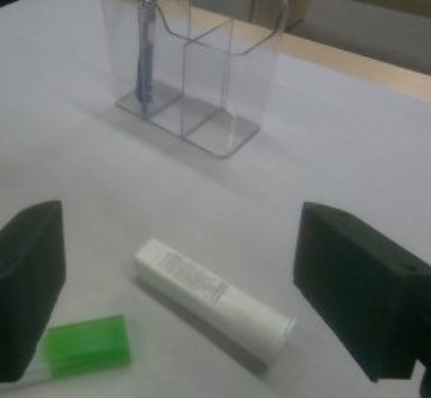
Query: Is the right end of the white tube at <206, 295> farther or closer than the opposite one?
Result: Closer.
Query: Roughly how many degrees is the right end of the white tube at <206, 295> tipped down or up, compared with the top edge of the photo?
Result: Down by 33°.
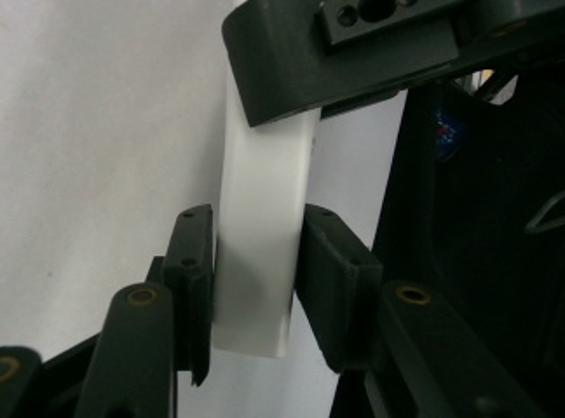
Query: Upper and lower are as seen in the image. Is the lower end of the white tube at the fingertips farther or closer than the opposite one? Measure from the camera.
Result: Farther.
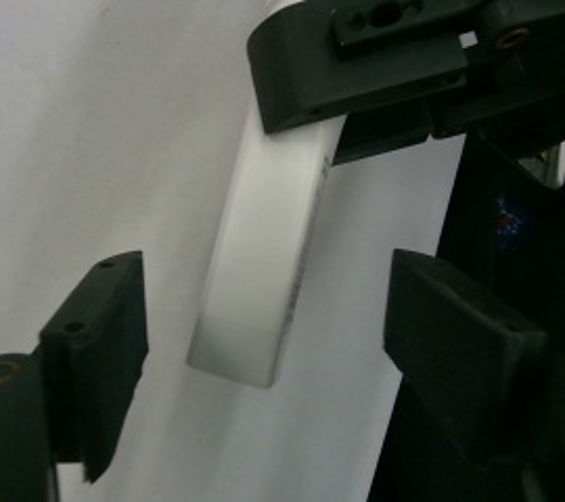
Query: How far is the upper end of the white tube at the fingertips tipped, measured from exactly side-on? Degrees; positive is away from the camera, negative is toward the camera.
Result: 2
